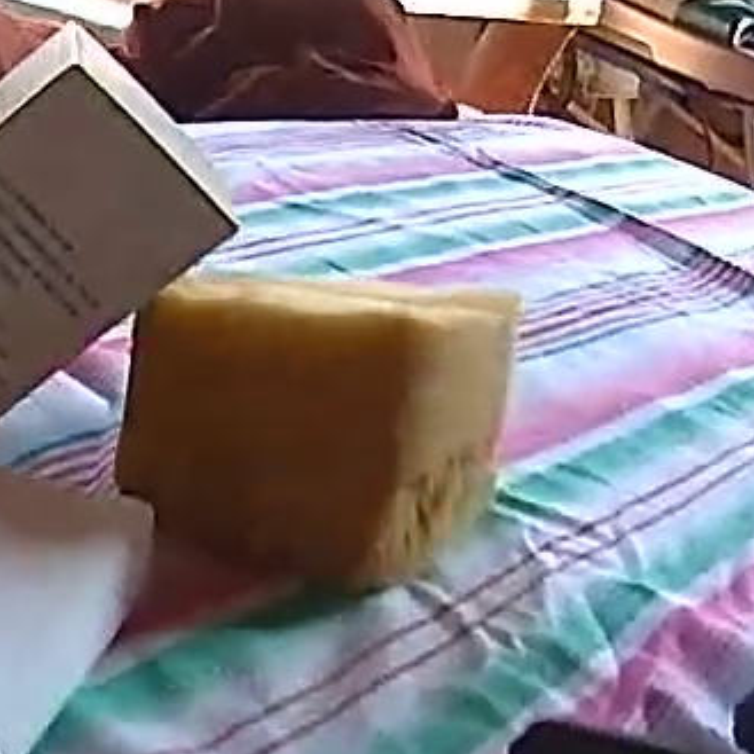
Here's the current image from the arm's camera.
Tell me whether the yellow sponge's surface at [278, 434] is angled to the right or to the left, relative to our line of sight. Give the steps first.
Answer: Normal (right, down, forward): [-0.37, 0.14, -0.92]
Result: Left
